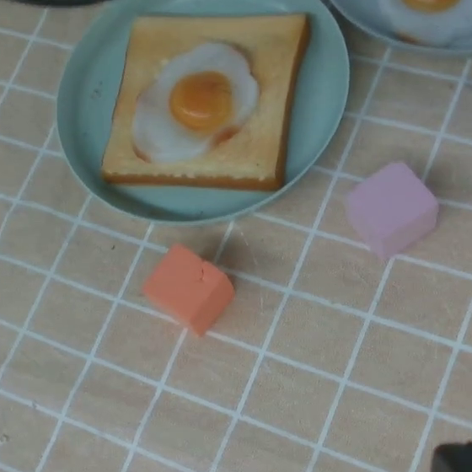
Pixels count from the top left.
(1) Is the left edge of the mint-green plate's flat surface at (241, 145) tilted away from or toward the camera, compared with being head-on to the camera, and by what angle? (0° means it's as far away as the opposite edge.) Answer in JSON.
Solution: {"direction": "away", "degrees": 12}
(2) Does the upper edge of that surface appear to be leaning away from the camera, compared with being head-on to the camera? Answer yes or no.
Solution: yes
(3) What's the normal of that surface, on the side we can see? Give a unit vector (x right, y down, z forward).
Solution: (-0.19, -0.40, -0.90)
